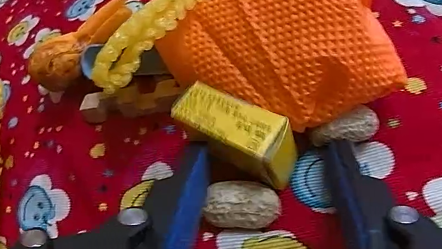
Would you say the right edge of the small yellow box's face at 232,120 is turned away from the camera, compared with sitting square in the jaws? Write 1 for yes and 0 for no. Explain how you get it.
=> Normal (right, down, forward): (-0.33, -0.47, -0.82)
Line between the fingertips: (0.99, 0.02, -0.14)
Result: 0
